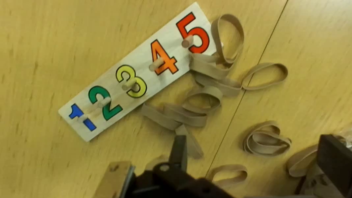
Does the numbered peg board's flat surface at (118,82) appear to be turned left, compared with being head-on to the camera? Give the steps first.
Normal (right, down, forward): [-0.20, 0.27, -0.94]
Result: yes
